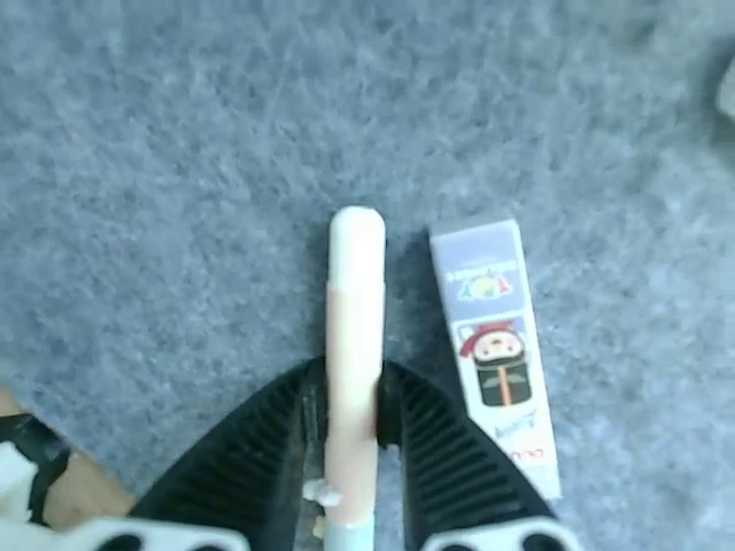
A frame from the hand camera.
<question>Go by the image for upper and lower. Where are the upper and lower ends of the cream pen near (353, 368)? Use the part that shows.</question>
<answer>(355, 206) and (352, 550)</answer>
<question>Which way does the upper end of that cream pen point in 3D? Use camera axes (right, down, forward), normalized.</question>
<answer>x=0.01, y=-0.98, z=-0.18</answer>
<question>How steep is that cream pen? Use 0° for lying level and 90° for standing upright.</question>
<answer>6°</answer>
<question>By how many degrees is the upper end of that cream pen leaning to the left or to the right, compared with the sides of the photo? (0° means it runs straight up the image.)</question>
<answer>0°</answer>
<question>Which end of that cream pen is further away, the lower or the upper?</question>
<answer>the lower end</answer>
